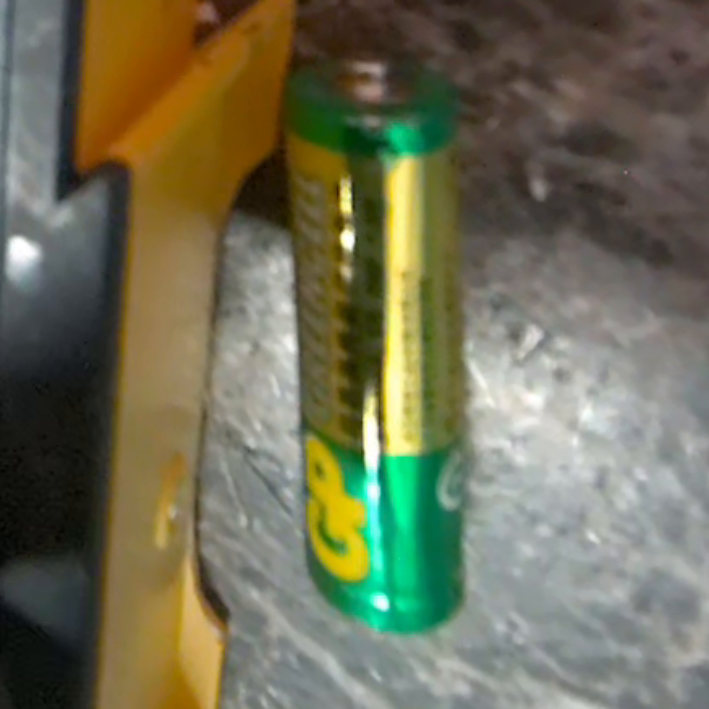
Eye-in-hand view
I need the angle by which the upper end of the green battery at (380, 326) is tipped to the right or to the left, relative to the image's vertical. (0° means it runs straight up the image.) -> 2 degrees to the left.
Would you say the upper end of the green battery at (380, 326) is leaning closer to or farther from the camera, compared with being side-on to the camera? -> Closer to the camera.
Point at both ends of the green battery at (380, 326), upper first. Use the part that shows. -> (370, 61) and (391, 632)
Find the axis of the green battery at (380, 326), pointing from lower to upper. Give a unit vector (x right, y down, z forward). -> x=0.03, y=-0.84, z=-0.54
